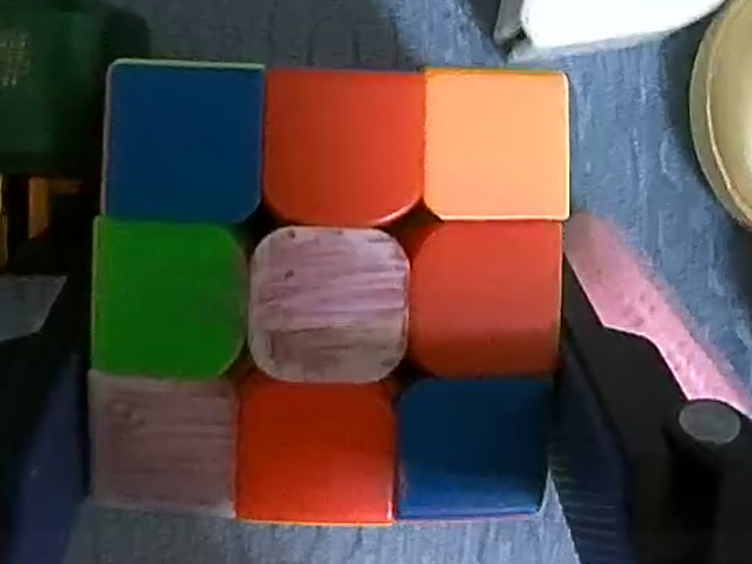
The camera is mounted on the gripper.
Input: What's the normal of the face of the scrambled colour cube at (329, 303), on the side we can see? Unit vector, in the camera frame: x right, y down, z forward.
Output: [0.07, 0.12, -0.99]
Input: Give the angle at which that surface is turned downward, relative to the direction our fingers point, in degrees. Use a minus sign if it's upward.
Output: -24
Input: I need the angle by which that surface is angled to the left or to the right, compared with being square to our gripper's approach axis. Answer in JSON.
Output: {"direction": "none", "degrees": 0}
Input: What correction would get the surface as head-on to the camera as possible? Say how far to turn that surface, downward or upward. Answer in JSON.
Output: {"turn": "up", "degrees": 8}
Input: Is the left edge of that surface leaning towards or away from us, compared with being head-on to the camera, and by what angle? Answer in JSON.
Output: {"direction": "towards", "degrees": 1}
